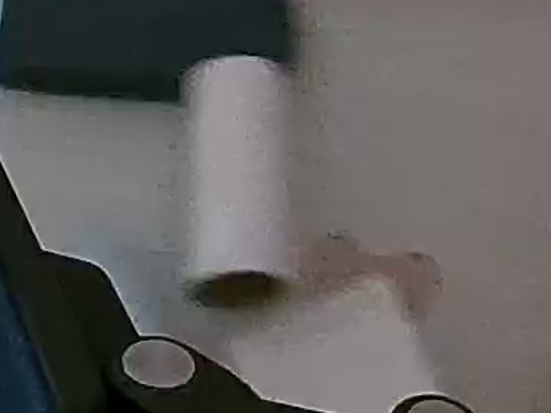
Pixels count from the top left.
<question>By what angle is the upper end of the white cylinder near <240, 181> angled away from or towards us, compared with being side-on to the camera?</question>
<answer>away from us by 29 degrees</answer>
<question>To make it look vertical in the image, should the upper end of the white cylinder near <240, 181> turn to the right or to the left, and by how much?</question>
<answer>turn it to the right by 1 degree</answer>
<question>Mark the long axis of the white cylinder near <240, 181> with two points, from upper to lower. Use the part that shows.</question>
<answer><236, 56> and <239, 306></answer>
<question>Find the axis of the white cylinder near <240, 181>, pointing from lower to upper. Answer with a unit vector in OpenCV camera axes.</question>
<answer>[-0.05, -0.89, 0.46]</answer>
